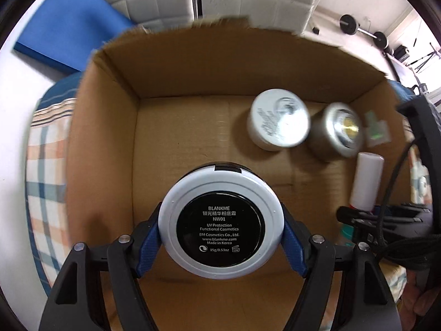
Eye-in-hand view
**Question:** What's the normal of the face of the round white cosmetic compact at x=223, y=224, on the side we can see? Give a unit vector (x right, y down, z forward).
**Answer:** (0.00, 0.04, -1.00)

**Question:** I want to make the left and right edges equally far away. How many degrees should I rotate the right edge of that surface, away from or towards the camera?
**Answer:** turn it towards the camera by 1°

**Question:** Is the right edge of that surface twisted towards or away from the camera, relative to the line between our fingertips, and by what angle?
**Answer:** towards by 1°

